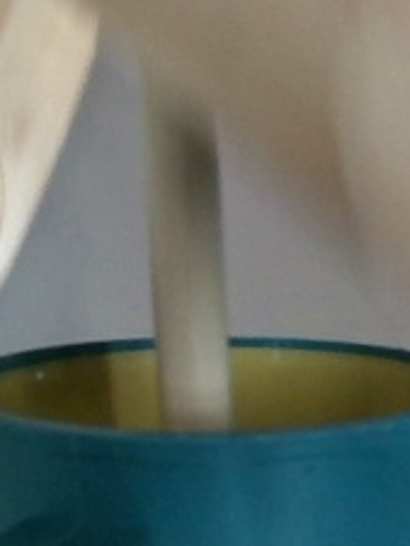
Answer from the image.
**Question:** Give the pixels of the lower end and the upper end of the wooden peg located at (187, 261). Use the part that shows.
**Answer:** (197, 432) and (177, 84)

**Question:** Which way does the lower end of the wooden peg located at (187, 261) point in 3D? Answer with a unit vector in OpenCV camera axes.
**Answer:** [0.04, 0.92, 0.38]

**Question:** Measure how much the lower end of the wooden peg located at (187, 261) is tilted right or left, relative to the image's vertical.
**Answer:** right by 3 deg

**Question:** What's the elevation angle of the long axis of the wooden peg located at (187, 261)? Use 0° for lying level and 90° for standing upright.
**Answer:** 6 deg

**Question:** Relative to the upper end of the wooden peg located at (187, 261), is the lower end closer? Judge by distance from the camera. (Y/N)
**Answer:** N

